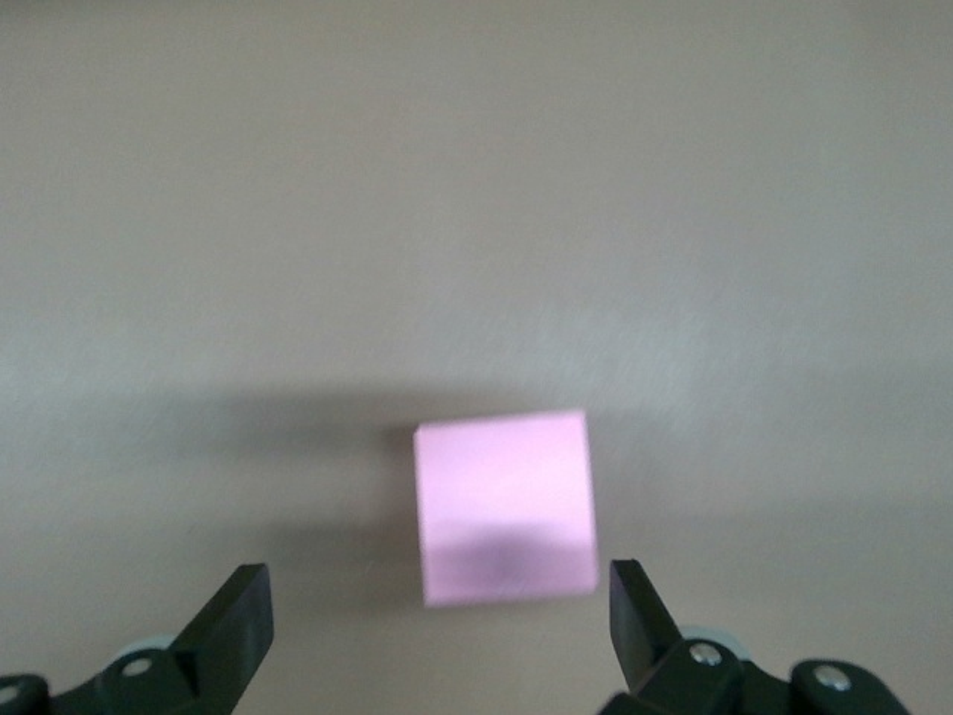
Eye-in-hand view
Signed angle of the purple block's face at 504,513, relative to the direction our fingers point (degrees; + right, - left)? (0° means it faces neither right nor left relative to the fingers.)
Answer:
-2
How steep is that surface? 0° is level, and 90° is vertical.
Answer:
4 deg
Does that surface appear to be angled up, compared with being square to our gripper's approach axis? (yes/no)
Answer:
yes
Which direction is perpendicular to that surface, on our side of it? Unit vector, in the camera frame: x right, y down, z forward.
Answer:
x=-0.03, y=-0.13, z=-0.99
